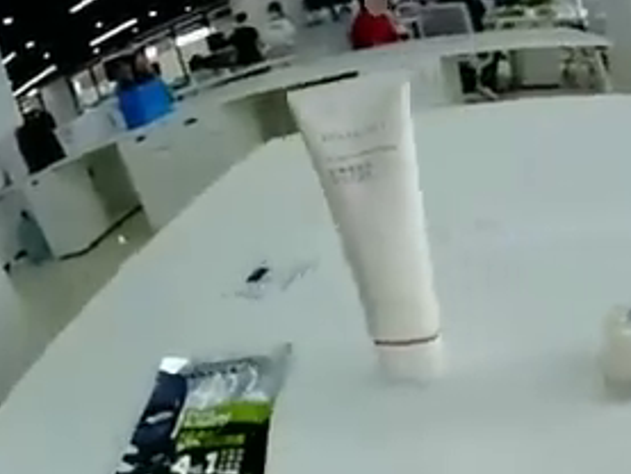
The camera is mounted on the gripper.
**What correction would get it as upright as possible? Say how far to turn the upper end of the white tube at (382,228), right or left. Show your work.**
Ends: upper (346,78); lower (416,379)
Axis, lower to upper (right, down, forward): [-0.27, -0.89, -0.35]
Up: [-0.28, -0.87, -0.40]
Result: turn it left by 1 deg

